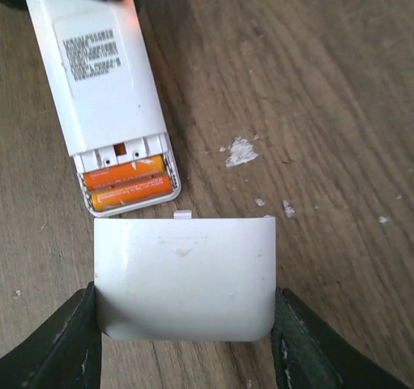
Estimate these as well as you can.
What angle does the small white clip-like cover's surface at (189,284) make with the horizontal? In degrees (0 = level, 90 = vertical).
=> 21 degrees
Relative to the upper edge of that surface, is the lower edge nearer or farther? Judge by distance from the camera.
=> Farther
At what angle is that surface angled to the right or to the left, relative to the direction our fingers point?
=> Left by 1 degree
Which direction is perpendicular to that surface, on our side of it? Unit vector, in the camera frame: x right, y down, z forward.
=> (0.00, 0.08, -1.00)
